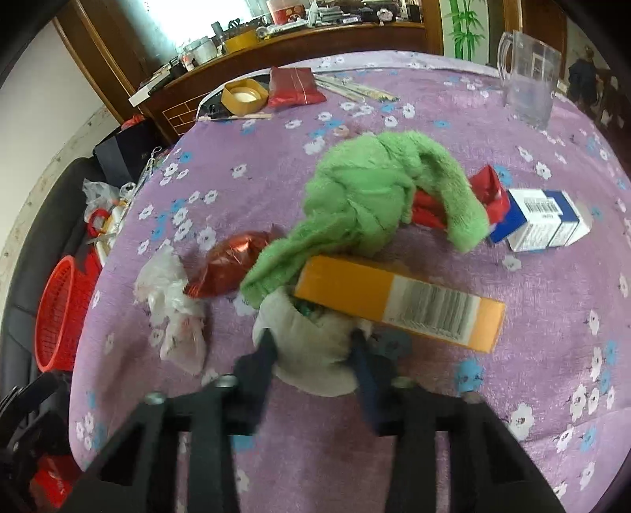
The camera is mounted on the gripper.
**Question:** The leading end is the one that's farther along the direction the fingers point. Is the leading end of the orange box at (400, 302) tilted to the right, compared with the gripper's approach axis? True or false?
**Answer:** false

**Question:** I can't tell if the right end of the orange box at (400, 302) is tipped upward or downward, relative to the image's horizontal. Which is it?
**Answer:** downward

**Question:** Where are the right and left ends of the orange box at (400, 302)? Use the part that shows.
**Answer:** (499, 333) and (300, 271)

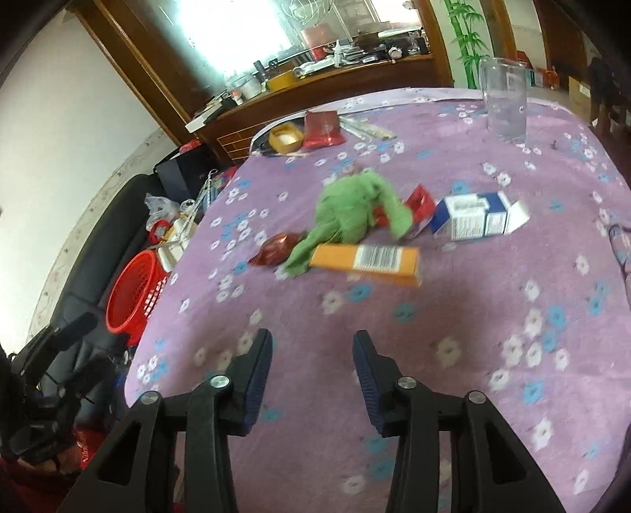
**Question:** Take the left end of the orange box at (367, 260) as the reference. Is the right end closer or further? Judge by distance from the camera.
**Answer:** closer

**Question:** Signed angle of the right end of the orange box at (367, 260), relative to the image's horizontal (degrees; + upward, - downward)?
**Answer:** -7

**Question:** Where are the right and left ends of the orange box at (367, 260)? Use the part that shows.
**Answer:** (422, 267) and (310, 253)

